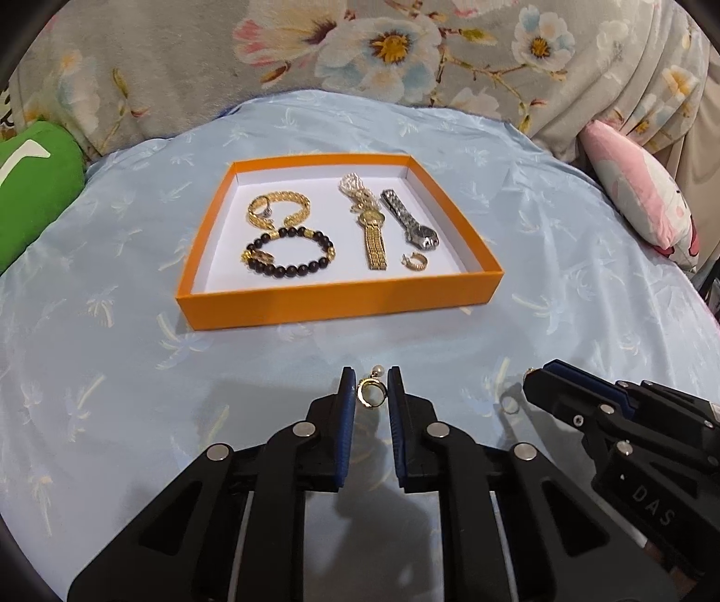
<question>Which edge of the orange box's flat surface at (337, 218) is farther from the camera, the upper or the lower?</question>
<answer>Upper.</answer>
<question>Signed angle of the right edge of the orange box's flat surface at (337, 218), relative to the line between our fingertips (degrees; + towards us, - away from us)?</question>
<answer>-5</answer>
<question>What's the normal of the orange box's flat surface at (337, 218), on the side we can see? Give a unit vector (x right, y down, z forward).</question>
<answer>(0.08, -0.65, -0.76)</answer>
